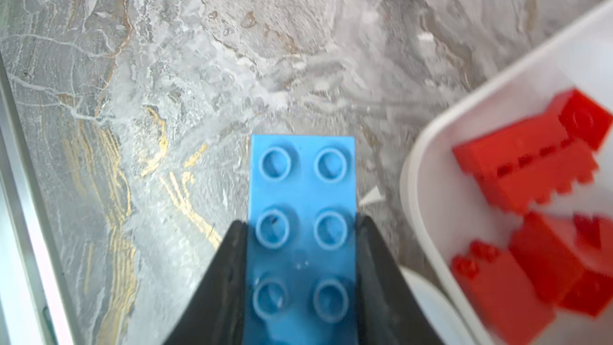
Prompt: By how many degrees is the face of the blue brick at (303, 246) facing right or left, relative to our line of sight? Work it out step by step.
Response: Normal (right, down, forward): (0.02, -0.04, -1.00)
Result: 0°

